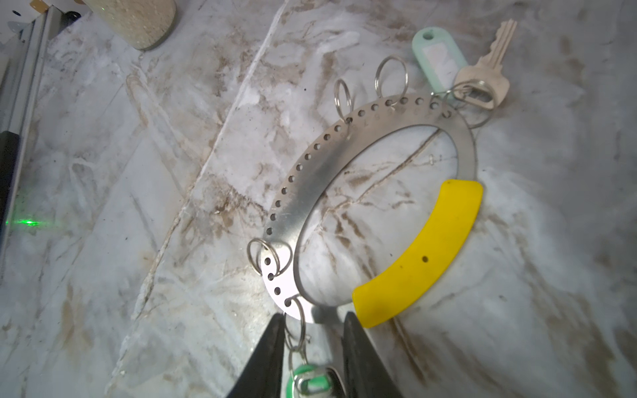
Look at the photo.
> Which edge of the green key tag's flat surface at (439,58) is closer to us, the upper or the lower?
Lower
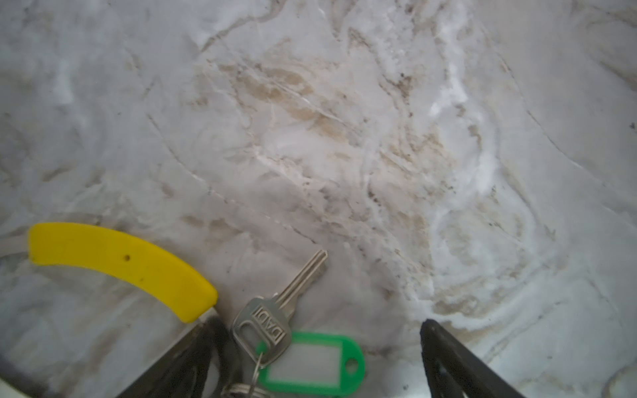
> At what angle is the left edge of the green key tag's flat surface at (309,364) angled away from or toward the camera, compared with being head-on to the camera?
Toward by 3 deg
